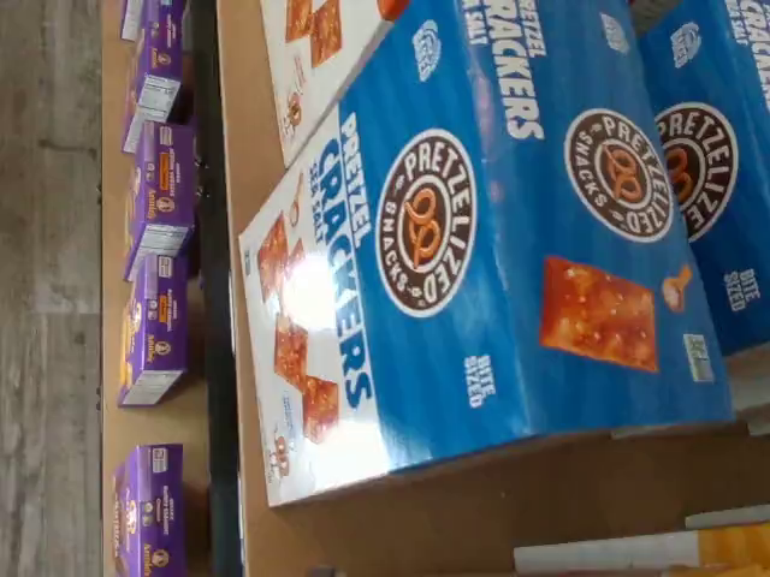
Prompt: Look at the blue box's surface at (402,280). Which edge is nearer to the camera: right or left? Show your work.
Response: Normal (right, down, forward): (-0.88, -0.04, -0.48)
Result: the right edge

